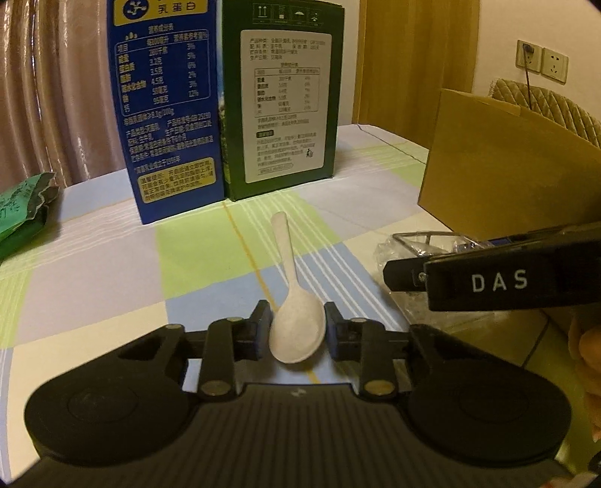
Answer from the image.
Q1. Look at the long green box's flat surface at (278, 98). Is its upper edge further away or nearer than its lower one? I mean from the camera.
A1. Nearer

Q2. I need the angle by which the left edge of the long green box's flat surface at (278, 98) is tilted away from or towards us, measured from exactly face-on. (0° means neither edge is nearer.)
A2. Towards us by 27 deg

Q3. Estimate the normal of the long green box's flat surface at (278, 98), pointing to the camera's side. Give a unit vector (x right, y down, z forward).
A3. [0.51, 0.55, -0.66]

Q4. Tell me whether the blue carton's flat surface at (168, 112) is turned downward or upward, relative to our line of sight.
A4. Downward

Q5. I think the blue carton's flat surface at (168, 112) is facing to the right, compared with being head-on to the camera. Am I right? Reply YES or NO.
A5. YES

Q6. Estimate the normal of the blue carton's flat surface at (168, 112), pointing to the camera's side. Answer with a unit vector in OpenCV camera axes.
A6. [0.54, 0.54, -0.65]

